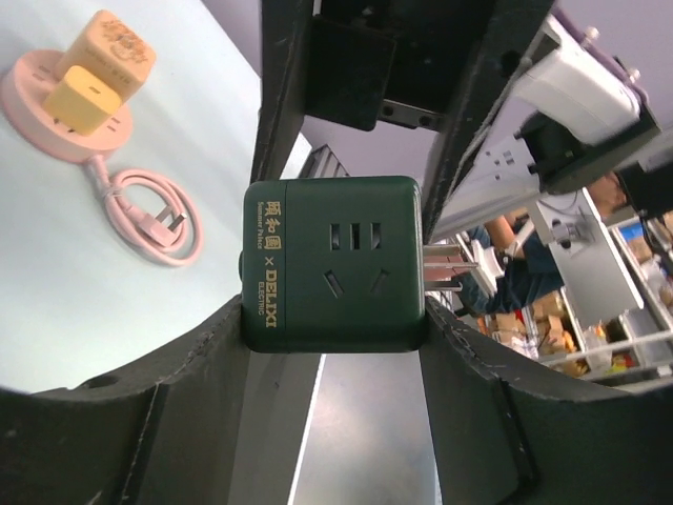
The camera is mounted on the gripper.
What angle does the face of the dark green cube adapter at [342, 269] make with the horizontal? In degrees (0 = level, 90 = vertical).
61°

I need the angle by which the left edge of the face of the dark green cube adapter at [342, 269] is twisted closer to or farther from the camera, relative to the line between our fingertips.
2° farther from the camera

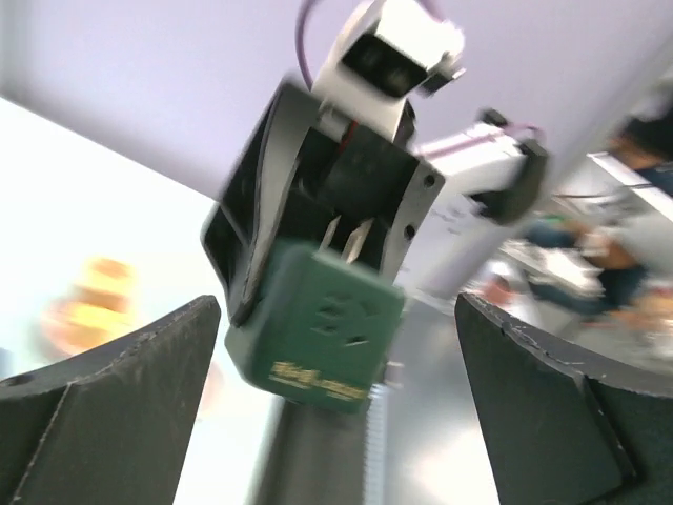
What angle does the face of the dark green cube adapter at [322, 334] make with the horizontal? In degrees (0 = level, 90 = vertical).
57°

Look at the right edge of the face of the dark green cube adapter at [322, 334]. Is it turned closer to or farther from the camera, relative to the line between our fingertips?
Farther from the camera

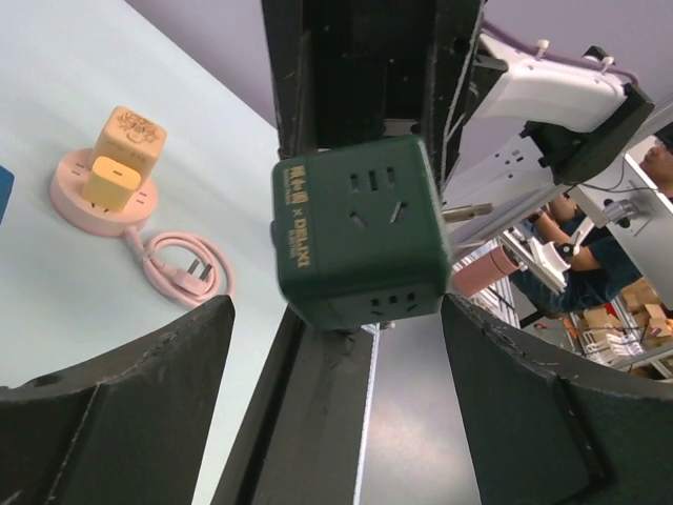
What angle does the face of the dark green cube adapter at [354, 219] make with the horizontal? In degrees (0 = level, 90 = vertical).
51°

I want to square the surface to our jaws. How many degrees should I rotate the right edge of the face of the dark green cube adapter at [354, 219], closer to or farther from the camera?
Turn it 6° farther from the camera

